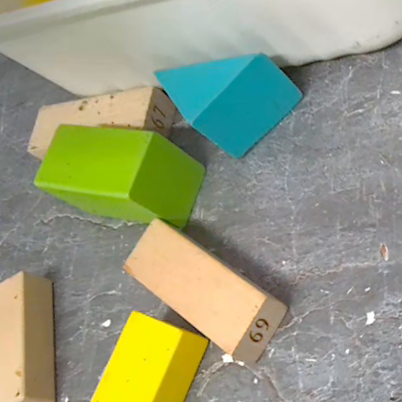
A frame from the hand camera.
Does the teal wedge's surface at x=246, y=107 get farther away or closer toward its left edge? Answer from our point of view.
Closer.
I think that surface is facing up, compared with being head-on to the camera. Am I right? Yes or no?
No.
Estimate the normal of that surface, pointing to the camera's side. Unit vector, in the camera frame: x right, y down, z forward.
x=0.31, y=0.57, z=-0.76
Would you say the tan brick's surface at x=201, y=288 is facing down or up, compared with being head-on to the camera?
Up.
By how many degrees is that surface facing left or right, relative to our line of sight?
Left by 46 degrees.
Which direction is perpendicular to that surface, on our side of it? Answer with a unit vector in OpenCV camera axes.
x=-0.67, y=-0.41, z=-0.62
